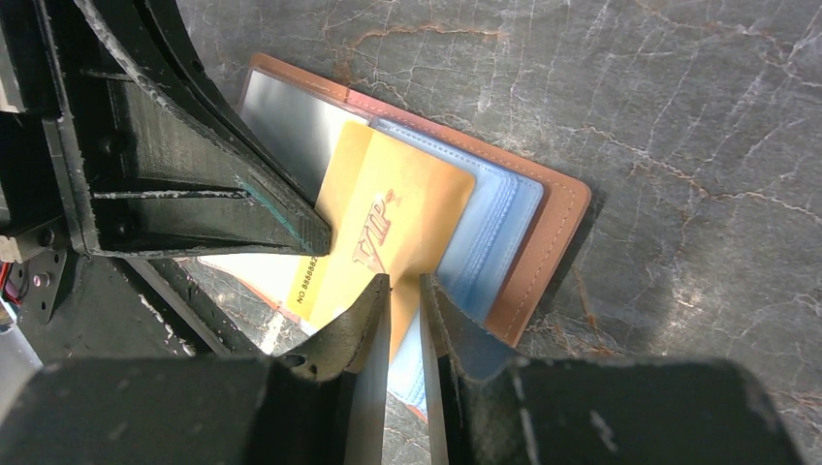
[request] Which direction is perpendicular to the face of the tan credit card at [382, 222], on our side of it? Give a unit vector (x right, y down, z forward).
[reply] x=-0.42, y=0.07, z=-0.91
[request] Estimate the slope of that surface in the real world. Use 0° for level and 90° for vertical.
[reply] 4 degrees
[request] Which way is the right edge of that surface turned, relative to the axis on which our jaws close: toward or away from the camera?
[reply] toward
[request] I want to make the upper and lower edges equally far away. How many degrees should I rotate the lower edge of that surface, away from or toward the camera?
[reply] turn it toward the camera by 3 degrees
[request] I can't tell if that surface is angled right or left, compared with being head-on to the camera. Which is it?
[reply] left
